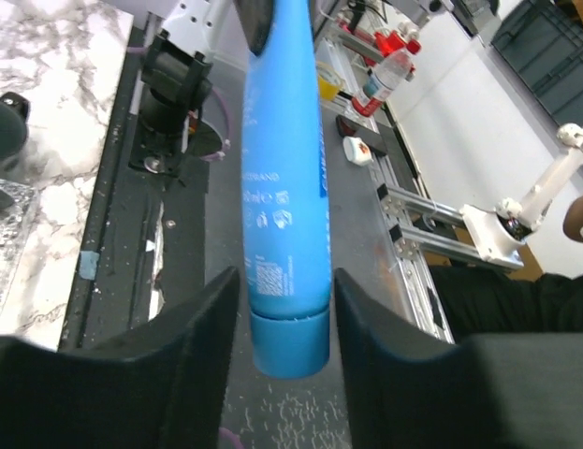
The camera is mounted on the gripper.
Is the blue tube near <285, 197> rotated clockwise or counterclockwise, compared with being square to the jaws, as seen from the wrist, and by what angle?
CCW by 2°
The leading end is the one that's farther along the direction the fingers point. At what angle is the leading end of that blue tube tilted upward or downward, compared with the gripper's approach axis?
up by 47°
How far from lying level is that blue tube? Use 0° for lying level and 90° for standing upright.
37°
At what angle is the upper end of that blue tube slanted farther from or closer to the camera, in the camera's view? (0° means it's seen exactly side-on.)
closer by 2°
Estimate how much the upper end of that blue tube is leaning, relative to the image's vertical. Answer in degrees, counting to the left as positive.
2
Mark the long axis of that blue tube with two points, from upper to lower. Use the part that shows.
<280, 0> and <291, 378>
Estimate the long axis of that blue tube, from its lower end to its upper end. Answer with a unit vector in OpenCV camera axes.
x=-0.03, y=-0.99, z=-0.10
